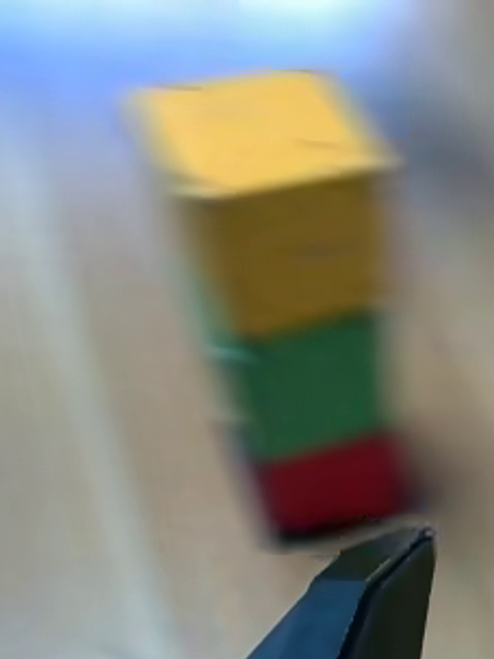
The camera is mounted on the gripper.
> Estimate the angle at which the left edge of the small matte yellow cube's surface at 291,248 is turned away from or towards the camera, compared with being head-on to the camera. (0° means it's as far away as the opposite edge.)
towards by 16°
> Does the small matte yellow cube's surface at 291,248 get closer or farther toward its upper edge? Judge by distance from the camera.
closer
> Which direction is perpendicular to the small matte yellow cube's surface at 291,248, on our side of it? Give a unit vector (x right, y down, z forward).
[0.22, 0.57, -0.79]
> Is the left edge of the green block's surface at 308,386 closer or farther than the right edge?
closer
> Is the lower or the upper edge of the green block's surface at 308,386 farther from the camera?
lower
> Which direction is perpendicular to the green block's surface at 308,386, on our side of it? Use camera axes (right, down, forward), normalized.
[0.20, 0.60, -0.77]
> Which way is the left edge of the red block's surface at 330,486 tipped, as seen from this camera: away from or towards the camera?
towards
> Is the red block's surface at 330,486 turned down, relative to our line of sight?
yes
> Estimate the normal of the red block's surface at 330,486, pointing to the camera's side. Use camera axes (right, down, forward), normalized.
[0.17, 0.61, -0.77]
